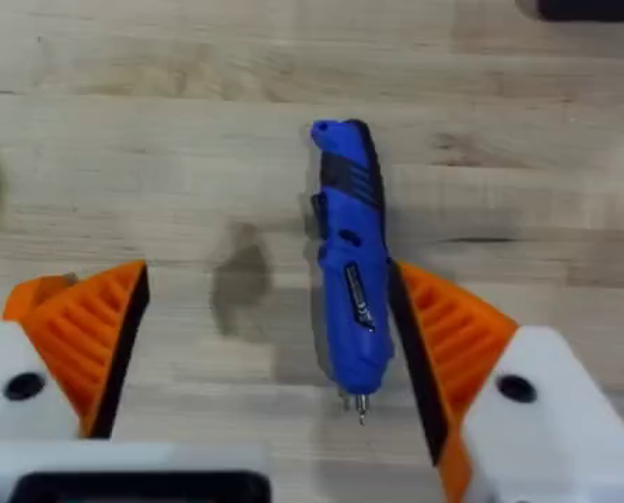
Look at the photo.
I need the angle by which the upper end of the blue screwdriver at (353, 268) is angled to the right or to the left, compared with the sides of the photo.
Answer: left by 3 degrees
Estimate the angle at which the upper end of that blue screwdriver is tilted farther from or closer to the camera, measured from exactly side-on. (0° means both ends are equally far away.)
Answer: farther by 1 degree
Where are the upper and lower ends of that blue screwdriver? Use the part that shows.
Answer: (345, 118) and (360, 424)
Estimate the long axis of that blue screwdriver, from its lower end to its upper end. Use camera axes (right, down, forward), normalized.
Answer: (-0.04, -1.00, 0.05)
